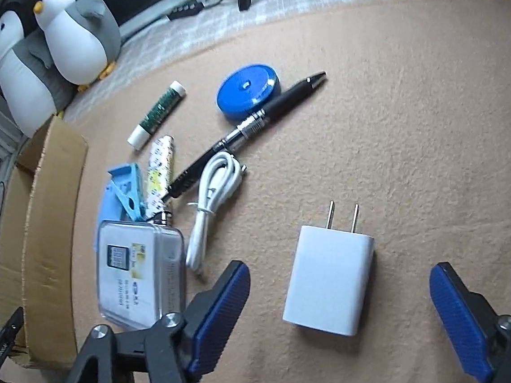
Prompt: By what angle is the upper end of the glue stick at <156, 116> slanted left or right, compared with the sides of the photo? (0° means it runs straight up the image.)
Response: Right by 38 degrees.

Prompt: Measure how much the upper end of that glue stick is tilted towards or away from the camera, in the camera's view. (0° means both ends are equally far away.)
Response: Away by 3 degrees.

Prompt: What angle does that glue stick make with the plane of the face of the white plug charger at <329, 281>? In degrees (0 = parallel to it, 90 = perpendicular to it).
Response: 0 degrees.

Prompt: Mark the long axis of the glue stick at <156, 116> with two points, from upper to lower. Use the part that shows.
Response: <182, 85> and <132, 149>

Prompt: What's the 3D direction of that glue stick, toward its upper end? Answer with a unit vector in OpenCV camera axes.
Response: [0.58, -0.82, 0.06]

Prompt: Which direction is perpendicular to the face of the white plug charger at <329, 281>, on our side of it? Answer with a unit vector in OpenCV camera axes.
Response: [-0.42, -0.36, -0.84]

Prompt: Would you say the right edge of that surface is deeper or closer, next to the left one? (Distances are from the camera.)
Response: Closer.

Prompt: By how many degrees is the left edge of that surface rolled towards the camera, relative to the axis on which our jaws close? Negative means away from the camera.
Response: -9

